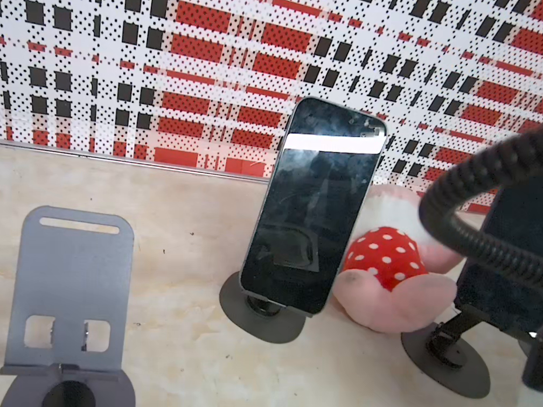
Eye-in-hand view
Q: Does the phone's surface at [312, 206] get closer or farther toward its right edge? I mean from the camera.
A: Farther.
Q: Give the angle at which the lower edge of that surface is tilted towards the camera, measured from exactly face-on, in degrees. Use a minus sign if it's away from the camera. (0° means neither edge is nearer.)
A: 1
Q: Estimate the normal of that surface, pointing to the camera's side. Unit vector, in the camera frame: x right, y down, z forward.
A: (0.11, -0.02, -0.99)
